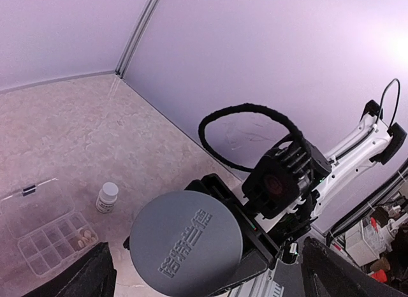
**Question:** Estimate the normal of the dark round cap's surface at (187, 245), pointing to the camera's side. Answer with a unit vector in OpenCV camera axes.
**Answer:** (0.08, -0.51, -0.85)

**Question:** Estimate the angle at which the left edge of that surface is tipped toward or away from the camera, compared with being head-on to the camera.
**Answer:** Toward by 1 deg

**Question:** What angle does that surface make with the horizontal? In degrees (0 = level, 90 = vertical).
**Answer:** 33 deg

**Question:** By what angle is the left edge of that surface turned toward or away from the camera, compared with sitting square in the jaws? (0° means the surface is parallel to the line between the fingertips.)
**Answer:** Toward by 6 deg

